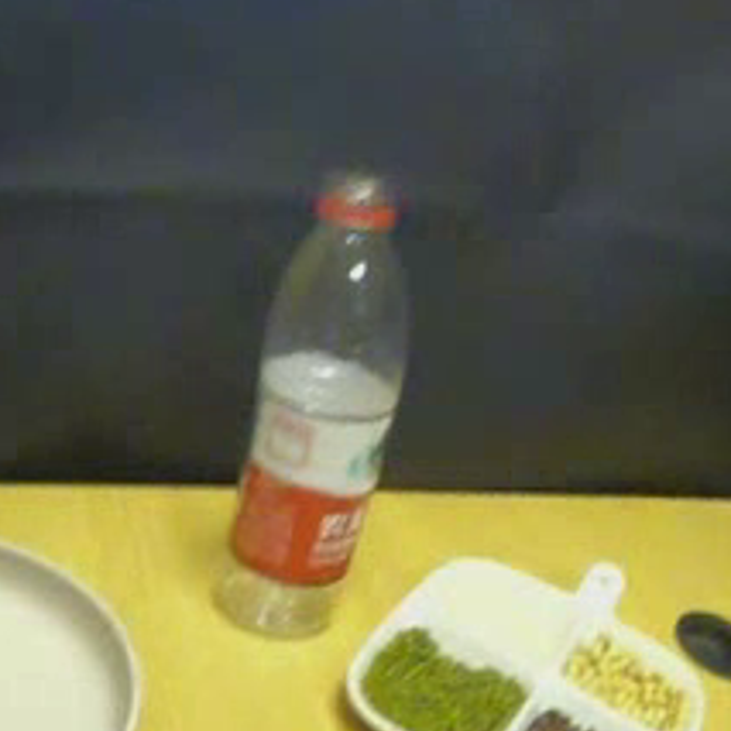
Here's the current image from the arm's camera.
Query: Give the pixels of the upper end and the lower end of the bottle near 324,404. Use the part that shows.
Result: 354,170 and 268,634
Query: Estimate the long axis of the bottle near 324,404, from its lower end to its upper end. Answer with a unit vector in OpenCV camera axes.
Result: [0.19, -0.96, -0.19]
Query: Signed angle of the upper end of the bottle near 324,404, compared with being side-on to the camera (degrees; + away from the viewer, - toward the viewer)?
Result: -14
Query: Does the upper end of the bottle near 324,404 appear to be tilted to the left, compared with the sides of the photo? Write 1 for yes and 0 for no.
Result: 0
